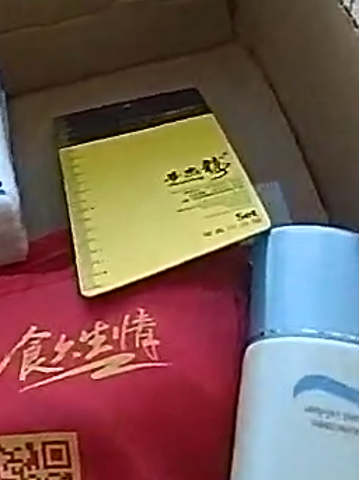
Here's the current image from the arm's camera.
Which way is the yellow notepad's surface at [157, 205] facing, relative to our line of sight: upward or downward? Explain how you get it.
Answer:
Normal (right, down, forward): x=-0.18, y=-0.80, z=-0.58
Result: Up.
